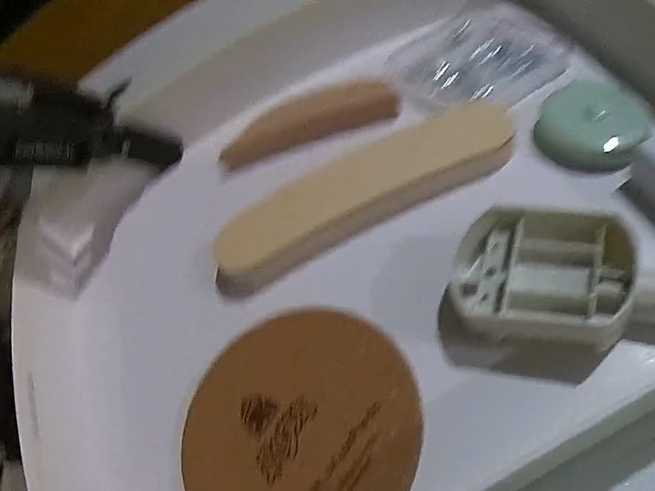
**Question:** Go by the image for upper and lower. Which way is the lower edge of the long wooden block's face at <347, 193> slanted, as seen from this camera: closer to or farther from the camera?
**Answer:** closer

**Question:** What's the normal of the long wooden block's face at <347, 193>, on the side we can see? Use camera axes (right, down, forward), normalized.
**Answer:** x=-0.34, y=-0.58, z=-0.74

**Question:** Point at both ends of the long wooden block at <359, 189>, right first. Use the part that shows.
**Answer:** <513, 127> and <214, 273>

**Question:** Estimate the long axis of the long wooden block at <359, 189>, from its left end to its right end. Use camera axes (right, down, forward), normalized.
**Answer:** x=0.89, y=-0.46, z=-0.04

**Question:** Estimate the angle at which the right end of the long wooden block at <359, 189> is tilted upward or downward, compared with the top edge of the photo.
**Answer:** 26 degrees up

